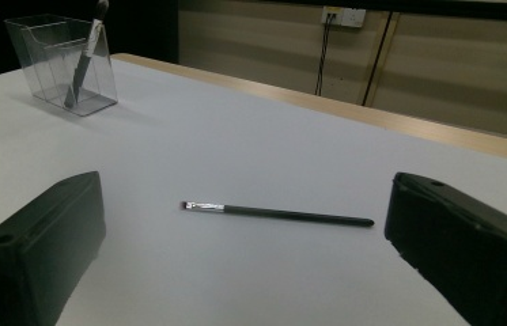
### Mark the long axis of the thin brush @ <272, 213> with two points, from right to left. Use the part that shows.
<374, 223> and <181, 204>

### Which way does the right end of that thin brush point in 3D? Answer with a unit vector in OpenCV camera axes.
[1.00, 0.08, 0.01]

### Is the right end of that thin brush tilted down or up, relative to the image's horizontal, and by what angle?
Down by 5 degrees

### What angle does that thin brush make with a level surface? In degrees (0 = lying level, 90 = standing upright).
0 degrees

